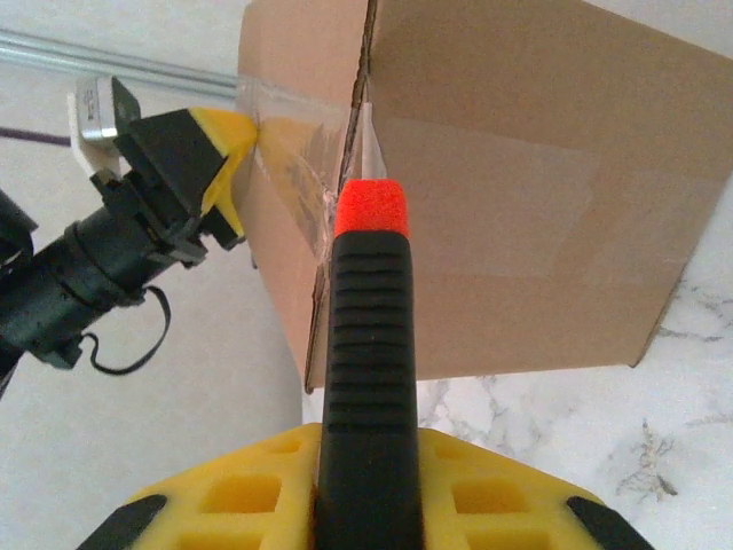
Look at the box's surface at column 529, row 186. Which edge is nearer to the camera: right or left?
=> The left edge
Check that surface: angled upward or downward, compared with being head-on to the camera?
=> Downward
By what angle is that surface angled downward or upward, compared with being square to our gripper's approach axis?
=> Downward by 3 deg
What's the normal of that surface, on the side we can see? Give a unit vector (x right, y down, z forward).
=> (0.36, 0.43, -0.83)
